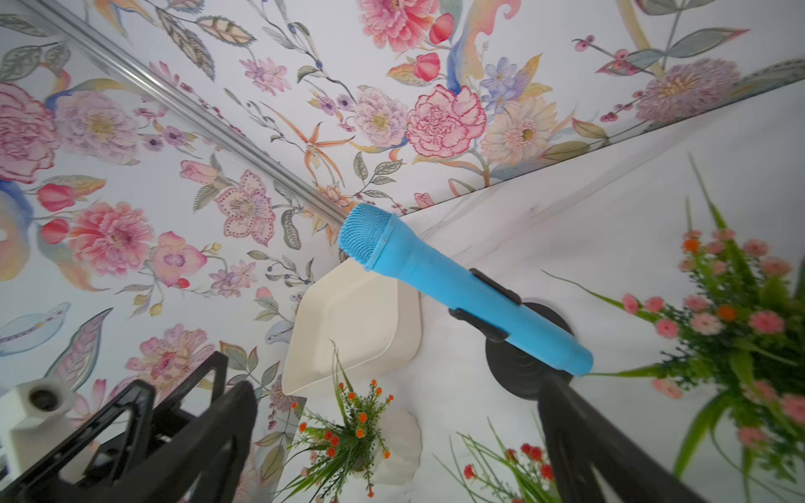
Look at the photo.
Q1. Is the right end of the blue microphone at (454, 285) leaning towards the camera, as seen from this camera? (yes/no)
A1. No.

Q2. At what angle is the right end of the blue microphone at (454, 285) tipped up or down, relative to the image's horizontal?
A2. Down by 31°.

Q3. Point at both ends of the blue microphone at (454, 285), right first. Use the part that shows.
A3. (591, 368) and (345, 220)

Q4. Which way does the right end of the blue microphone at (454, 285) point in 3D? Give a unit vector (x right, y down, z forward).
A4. (0.86, 0.48, 0.16)

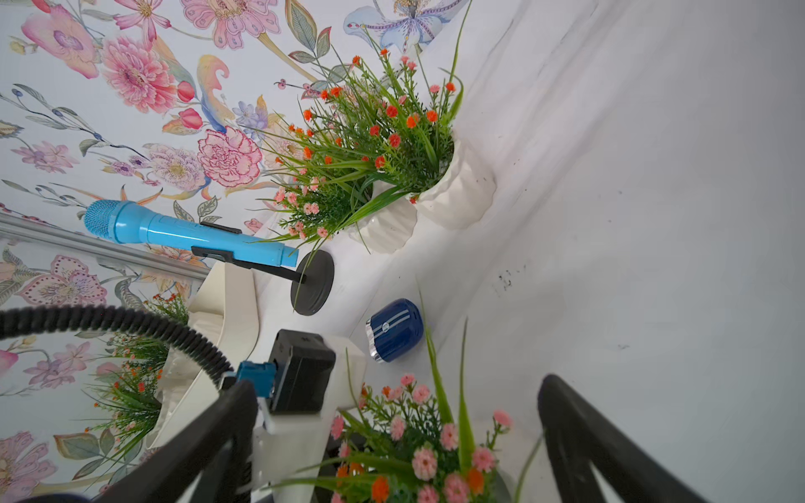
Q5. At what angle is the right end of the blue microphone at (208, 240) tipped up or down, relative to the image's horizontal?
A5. Down by 12°.

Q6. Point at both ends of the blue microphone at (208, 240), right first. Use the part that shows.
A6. (297, 259) and (85, 213)

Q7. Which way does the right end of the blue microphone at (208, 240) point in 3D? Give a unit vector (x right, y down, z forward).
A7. (0.91, 0.21, 0.36)

